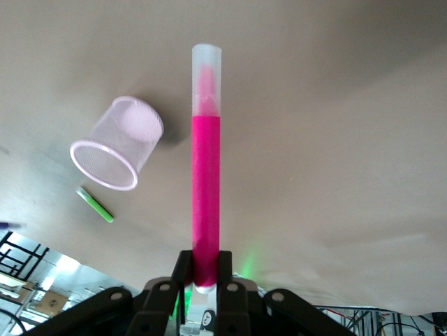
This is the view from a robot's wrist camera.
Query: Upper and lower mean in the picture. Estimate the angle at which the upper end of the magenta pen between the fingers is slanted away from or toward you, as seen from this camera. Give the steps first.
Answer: Ends: upper 207,44; lower 206,292
Axis, lower to upper (right, down, forward): (0.01, -0.99, -0.10)
Result: Toward by 7°.
